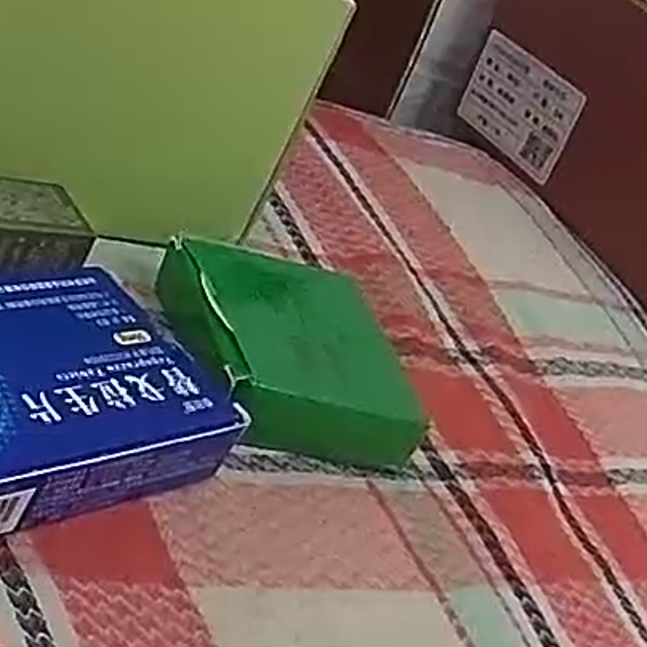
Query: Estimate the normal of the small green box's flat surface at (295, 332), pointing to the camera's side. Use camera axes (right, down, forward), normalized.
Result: (0.52, -0.73, -0.45)
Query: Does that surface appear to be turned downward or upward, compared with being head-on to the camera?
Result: upward
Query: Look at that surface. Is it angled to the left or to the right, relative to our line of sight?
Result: to the right
